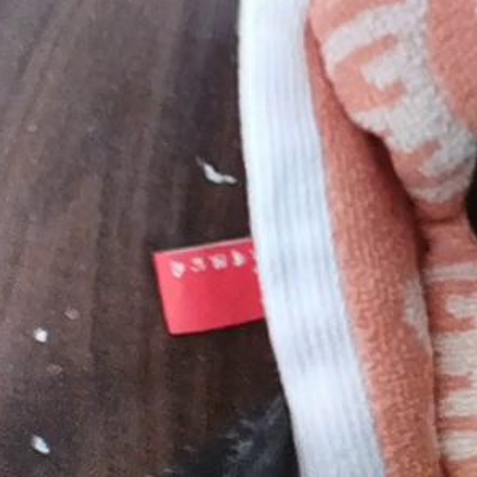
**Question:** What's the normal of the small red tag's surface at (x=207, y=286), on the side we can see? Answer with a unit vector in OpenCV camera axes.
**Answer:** x=0.05, y=-0.05, z=-1.00

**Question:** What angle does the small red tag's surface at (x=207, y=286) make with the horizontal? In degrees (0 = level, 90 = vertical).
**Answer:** 2°.

